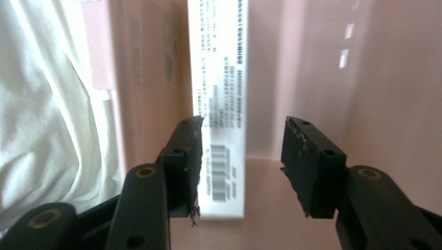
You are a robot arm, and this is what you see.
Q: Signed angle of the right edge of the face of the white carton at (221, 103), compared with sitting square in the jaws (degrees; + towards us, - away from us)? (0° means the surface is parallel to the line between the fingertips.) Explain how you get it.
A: Normal (right, down, forward): (-0.10, 0.32, -0.94)
Line between the fingertips: (1.00, 0.01, 0.01)
Result: 6
